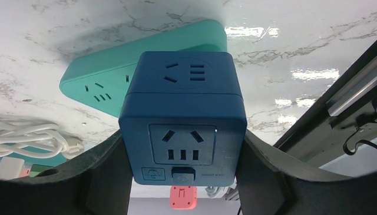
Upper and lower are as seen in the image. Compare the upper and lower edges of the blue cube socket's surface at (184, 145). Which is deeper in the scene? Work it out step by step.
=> Normal (right, down, forward): (-0.02, 0.63, -0.77)
Result: lower
